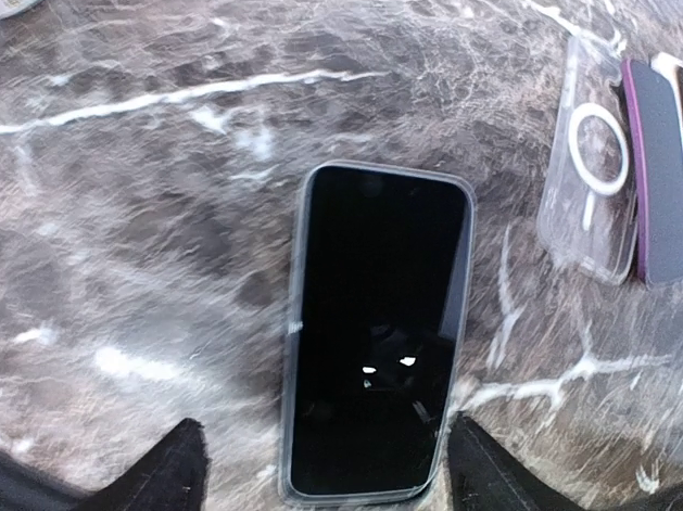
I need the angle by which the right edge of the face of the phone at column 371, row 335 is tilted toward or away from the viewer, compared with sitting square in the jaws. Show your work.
Normal (right, down, forward): [0.13, -0.02, -0.99]
Line between the fingertips: [1.00, -0.01, 0.03]
Result: 5 degrees away from the viewer

